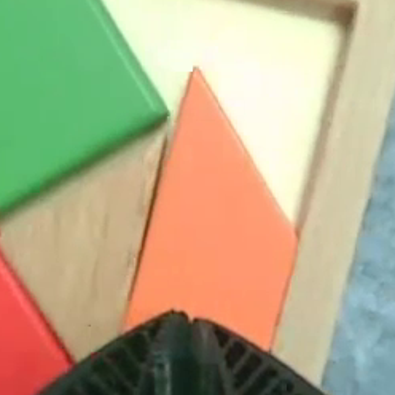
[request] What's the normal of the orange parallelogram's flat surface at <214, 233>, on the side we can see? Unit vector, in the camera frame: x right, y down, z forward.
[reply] x=-0.02, y=0.04, z=-1.00
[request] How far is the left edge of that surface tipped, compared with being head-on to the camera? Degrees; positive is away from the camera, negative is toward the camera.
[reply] 0
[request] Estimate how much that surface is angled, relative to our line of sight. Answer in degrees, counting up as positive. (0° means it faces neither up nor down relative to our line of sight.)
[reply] -5
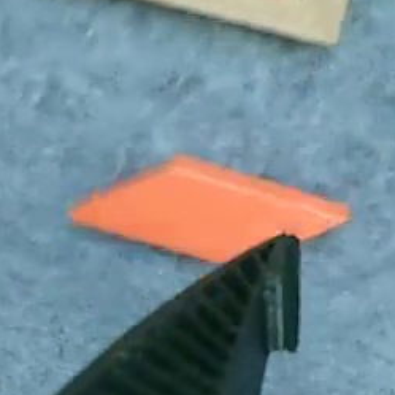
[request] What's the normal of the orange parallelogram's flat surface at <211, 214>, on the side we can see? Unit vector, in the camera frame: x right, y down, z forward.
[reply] x=-0.19, y=0.50, z=-0.84
